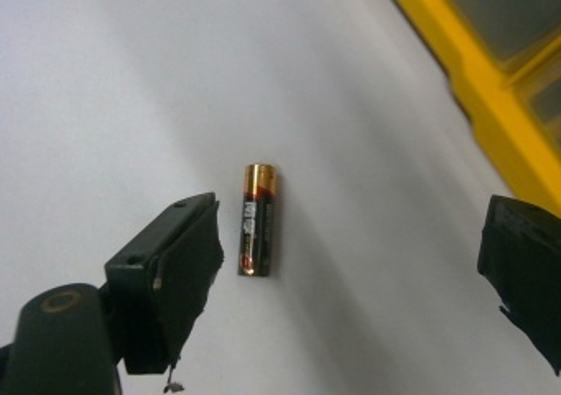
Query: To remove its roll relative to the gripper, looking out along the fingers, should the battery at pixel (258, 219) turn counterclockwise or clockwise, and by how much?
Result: turn it 2 degrees counterclockwise
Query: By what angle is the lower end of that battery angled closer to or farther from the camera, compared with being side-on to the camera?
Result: 6 degrees closer to the camera
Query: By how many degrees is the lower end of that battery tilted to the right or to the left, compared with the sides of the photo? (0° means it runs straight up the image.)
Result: 4 degrees to the left
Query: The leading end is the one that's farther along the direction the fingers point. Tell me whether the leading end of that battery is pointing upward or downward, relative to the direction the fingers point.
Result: upward
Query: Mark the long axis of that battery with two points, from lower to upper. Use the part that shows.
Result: (255, 276) and (262, 164)
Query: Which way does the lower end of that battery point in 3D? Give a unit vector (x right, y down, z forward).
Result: (-0.06, 0.98, -0.17)
